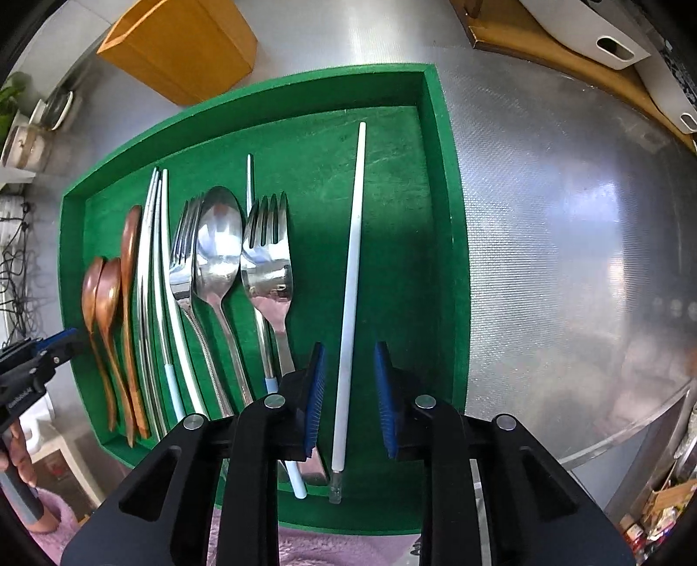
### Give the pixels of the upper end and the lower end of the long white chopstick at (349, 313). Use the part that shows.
(363, 122) and (334, 503)

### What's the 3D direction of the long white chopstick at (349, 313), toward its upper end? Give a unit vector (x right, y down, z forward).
(0.07, -1.00, -0.04)

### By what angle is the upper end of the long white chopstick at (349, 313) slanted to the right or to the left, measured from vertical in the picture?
right by 4 degrees

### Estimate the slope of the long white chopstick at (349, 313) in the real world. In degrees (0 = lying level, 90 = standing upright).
0 degrees

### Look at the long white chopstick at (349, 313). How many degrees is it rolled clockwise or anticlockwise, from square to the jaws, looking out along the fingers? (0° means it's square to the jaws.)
clockwise by 4 degrees

